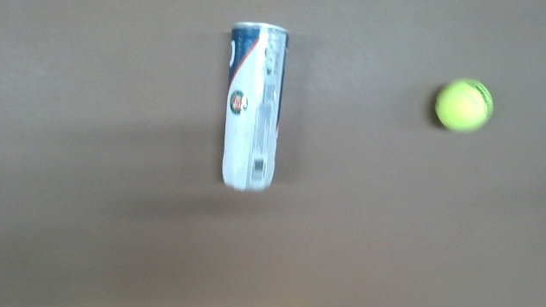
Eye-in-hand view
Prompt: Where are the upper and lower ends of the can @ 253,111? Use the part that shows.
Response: 257,22 and 249,191

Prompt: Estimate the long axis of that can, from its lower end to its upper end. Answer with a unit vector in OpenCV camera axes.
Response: [0.07, -0.98, -0.17]

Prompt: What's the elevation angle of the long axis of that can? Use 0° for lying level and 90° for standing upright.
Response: 0 degrees.

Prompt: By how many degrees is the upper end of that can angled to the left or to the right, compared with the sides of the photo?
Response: 3 degrees to the right.

